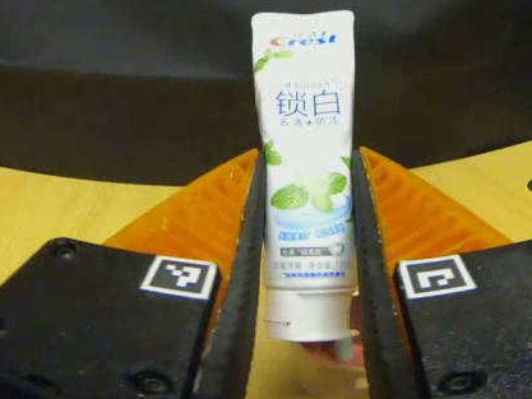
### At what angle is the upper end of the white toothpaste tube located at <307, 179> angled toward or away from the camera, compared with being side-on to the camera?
Toward the camera by 2 deg

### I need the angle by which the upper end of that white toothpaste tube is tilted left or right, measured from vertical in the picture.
Left by 1 deg

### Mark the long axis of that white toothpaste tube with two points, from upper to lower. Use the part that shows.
<306, 10> and <310, 341>

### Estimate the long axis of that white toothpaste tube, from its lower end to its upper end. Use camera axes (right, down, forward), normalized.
(0.01, -1.00, -0.09)

